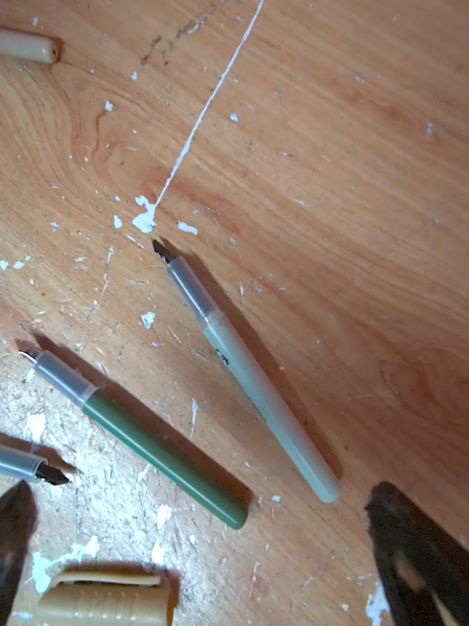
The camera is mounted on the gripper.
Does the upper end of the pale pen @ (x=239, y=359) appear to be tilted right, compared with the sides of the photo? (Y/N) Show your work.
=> Ends: upper (x=155, y=239); lower (x=336, y=500)
Result: N
